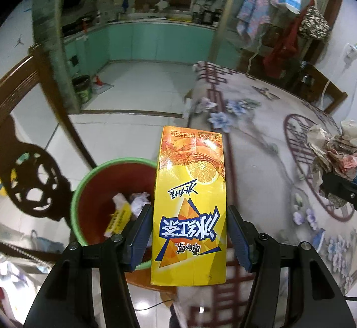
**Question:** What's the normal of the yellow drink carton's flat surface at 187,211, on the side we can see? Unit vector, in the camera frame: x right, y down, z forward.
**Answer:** (0.11, -0.41, -0.90)

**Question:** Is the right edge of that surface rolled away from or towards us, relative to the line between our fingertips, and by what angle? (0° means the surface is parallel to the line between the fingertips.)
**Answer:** 9° away from us

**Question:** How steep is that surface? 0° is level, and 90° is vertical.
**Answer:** 8°

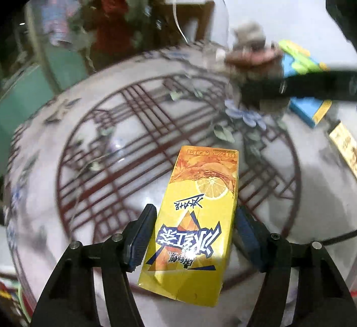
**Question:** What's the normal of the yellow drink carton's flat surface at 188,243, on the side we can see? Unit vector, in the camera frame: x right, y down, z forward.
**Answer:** (-0.16, -0.68, -0.71)

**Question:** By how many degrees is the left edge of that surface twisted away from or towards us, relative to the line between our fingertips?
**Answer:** 6° away from us

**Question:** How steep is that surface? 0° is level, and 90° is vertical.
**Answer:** 16°

